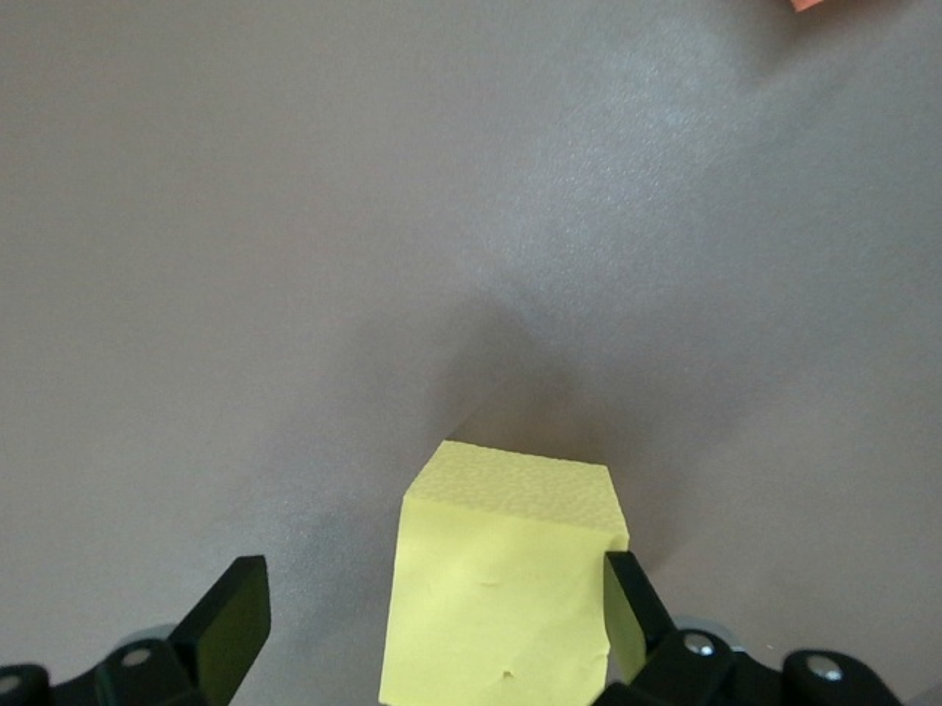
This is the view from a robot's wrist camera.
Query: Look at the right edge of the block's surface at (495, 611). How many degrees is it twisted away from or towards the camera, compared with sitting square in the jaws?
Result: towards by 7°
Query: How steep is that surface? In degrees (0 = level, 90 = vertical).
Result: 2°
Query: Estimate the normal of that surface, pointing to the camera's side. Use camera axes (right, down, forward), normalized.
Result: [-0.12, 0.06, -0.99]
